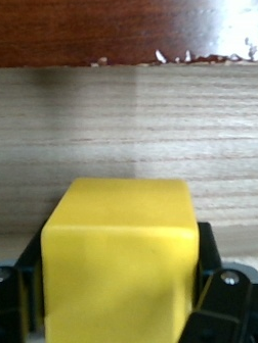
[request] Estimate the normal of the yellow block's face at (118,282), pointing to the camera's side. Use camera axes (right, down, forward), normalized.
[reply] x=-0.05, y=0.28, z=-0.96
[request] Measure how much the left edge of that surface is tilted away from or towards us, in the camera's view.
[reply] Away by 5°
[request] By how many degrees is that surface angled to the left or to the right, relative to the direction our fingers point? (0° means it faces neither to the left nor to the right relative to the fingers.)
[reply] 0°
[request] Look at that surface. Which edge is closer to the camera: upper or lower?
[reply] Upper
